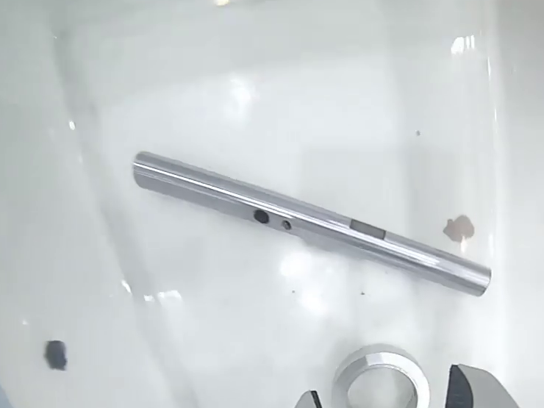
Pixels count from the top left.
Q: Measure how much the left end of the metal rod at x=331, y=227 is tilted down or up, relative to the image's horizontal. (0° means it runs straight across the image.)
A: 18° up
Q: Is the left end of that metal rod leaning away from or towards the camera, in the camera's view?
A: away
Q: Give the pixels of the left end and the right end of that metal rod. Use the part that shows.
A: x=133, y=166 and x=489, y=282
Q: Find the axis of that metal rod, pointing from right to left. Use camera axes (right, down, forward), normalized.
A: x=-0.92, y=-0.25, z=0.29
